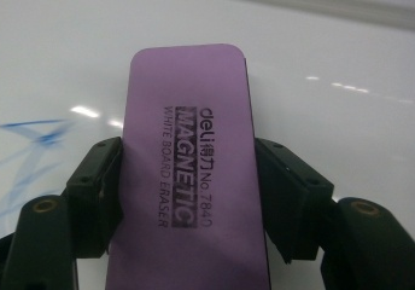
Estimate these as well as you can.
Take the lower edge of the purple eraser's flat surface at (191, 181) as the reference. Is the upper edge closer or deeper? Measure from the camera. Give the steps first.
Normal (right, down, forward): (0.05, -0.34, -0.94)
Result: Deeper.

